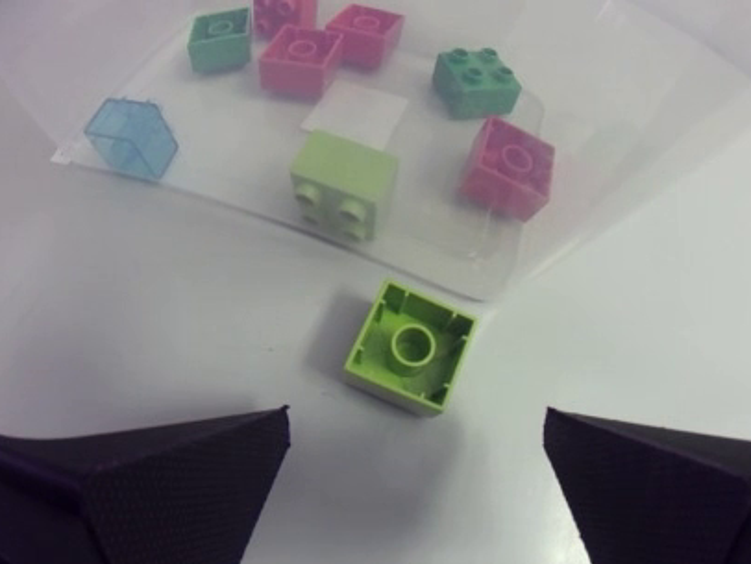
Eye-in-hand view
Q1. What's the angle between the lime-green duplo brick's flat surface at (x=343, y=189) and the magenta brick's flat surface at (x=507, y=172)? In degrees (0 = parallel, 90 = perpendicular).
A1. 2 degrees

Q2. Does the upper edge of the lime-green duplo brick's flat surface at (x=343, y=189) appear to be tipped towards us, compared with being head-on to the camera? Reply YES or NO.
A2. YES

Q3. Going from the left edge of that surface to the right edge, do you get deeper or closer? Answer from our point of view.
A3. closer

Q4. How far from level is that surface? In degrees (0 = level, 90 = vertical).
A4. 85 degrees

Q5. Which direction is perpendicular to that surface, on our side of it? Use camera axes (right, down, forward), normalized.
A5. x=-0.35, y=0.88, z=-0.33

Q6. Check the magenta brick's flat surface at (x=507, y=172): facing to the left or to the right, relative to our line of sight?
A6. left

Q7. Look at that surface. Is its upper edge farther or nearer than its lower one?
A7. nearer

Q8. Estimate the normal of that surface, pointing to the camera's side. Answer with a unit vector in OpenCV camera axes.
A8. x=-0.34, y=0.89, z=-0.30

